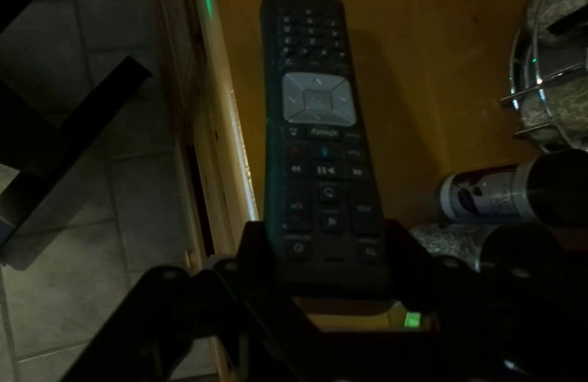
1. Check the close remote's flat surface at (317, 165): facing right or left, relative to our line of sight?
right
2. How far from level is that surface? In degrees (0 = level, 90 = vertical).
28 deg
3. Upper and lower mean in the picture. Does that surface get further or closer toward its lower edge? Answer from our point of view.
closer
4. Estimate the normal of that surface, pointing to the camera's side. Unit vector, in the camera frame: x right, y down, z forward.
x=0.16, y=-0.51, z=-0.84
